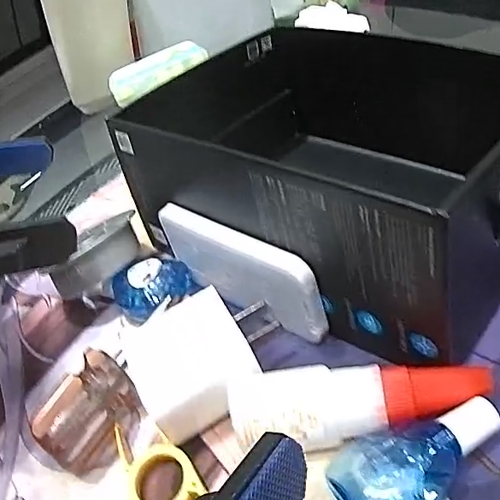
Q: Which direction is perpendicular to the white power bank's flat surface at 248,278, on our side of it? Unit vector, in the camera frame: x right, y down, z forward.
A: x=-0.68, y=0.58, z=-0.46
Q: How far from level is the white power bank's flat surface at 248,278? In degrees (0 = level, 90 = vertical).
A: 89°
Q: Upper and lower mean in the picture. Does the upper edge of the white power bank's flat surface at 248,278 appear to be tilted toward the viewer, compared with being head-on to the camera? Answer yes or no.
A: Yes
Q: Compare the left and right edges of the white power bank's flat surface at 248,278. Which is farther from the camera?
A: Left
